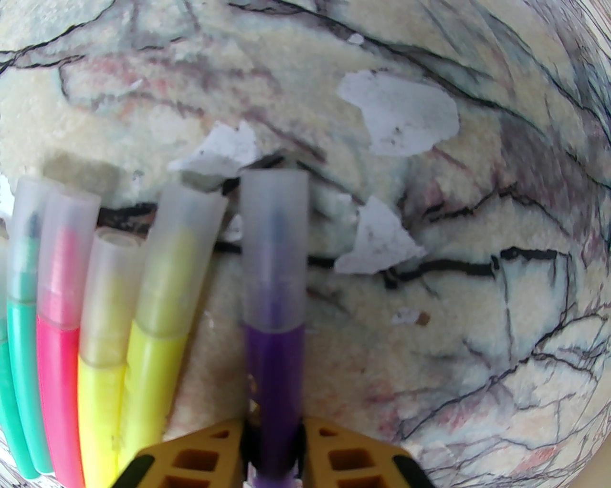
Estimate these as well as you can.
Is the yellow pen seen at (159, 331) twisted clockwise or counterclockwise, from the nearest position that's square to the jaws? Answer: clockwise
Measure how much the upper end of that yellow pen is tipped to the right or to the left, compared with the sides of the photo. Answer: 12° to the right
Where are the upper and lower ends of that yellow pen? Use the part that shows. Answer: (197, 186) and (137, 473)
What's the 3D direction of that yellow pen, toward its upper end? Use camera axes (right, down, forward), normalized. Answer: x=0.31, y=-0.95, z=-0.05
